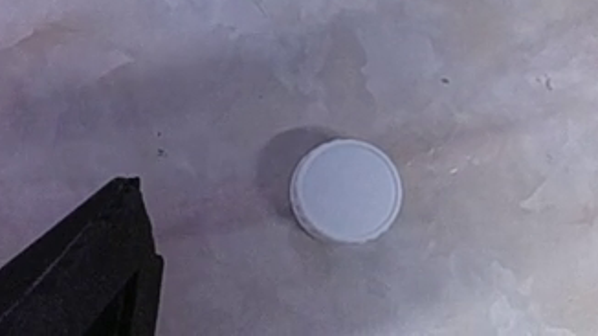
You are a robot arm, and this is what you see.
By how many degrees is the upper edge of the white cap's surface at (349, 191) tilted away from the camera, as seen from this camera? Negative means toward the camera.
7
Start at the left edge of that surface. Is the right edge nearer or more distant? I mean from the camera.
More distant
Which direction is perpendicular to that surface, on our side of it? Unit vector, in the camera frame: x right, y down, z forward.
(0.15, -0.15, -0.98)
